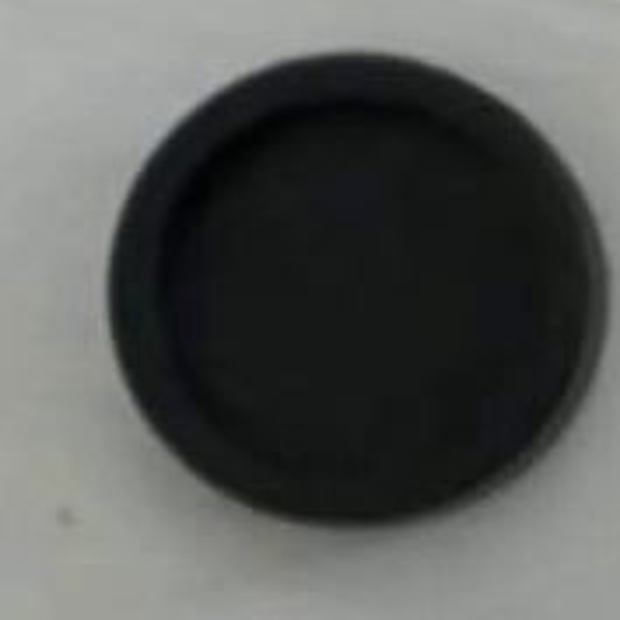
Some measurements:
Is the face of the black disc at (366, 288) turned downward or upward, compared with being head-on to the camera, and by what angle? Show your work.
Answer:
Normal (right, down, forward): [-0.23, -0.08, -0.97]
Result: up by 5 degrees
